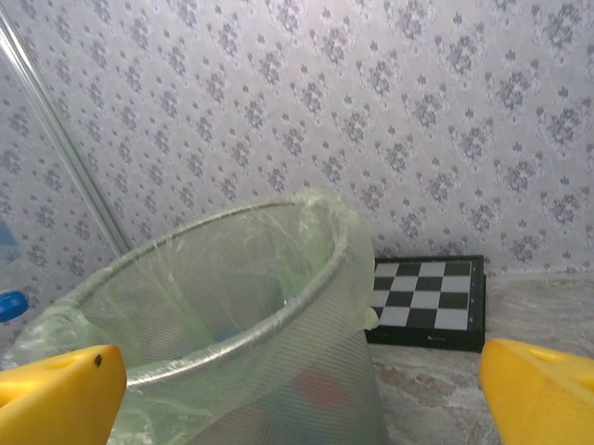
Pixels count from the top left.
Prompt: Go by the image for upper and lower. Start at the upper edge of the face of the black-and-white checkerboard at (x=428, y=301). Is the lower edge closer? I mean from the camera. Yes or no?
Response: Yes

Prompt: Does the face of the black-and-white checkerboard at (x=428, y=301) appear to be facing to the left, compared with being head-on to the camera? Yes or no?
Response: Yes

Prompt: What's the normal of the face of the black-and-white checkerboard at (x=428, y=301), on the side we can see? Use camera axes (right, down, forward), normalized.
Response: (-0.30, -0.87, -0.38)

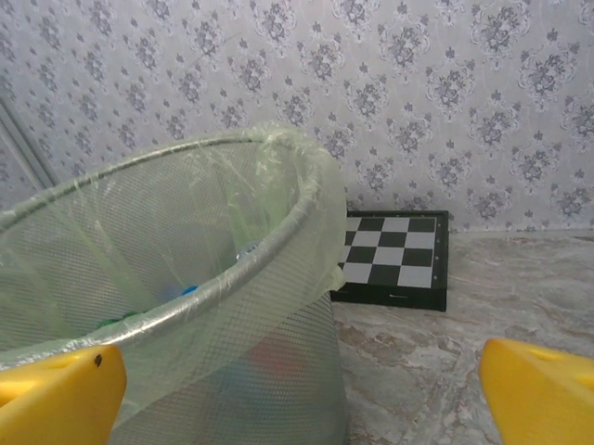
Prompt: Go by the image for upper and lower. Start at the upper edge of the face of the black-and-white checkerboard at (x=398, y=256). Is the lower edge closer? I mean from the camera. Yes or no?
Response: Yes

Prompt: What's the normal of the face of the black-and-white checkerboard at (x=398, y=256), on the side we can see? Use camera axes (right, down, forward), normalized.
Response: (-0.22, -0.82, -0.52)

